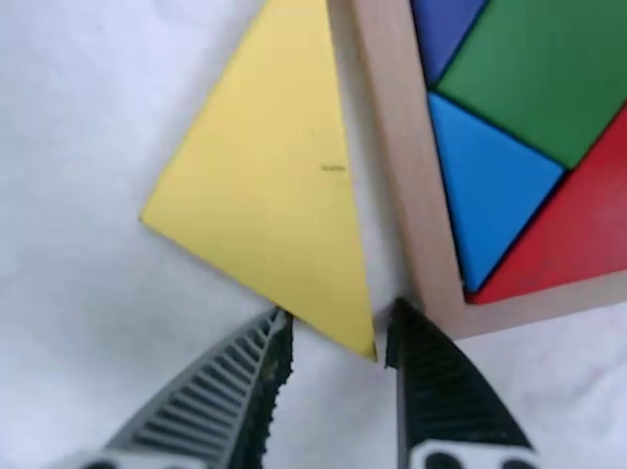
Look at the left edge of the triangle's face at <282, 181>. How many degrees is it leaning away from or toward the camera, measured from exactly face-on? Away by 4°
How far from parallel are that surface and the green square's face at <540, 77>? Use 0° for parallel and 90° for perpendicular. 1°
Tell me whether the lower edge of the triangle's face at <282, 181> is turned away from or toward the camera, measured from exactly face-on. Away
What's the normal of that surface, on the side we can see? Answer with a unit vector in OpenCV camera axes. x=-0.01, y=0.35, z=-0.94
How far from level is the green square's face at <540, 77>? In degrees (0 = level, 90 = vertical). 1°
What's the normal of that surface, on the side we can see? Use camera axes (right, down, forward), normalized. x=-0.03, y=0.36, z=-0.93
